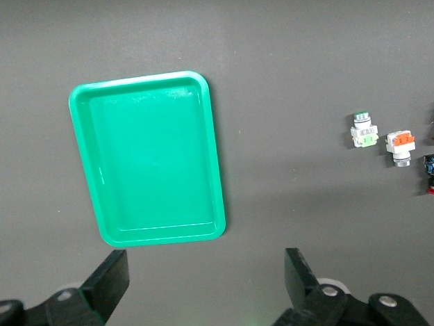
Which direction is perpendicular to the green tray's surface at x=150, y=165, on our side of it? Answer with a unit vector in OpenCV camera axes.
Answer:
[-0.07, 0.23, -0.97]
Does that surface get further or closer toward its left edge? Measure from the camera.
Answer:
further
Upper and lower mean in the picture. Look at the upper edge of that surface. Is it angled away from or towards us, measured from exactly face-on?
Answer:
towards
